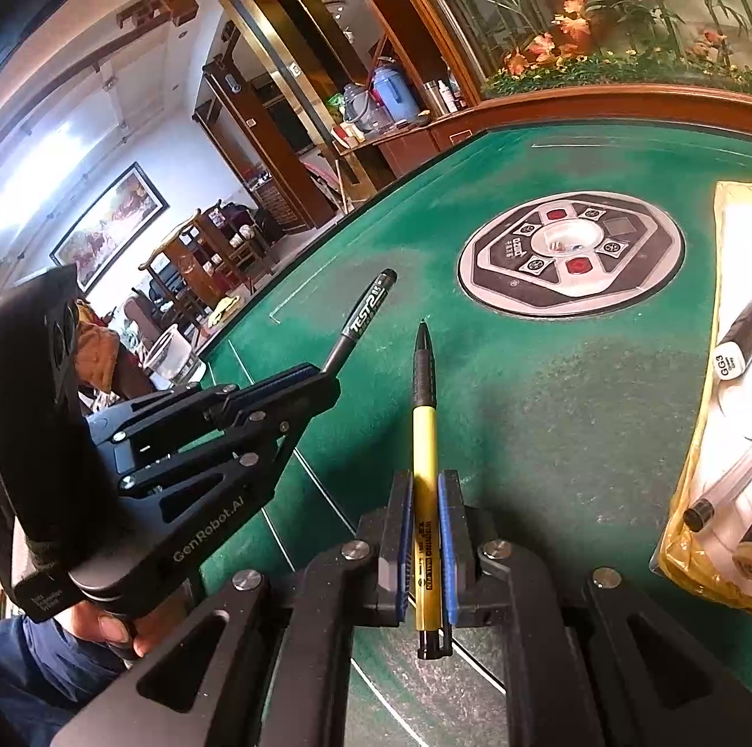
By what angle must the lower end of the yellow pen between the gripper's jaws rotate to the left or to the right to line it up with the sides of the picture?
turn it 1 degree to the left
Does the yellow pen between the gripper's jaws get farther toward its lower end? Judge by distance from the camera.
no
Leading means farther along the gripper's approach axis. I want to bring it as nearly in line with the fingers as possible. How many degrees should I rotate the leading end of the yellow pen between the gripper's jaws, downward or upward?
turn it 43 degrees downward
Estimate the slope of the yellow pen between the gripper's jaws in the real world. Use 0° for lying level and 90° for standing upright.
8 degrees
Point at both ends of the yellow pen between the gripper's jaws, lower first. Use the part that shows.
x=430, y=659 and x=422, y=320
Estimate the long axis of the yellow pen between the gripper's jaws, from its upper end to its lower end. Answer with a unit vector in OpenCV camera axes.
x=-0.06, y=0.82, z=-0.57
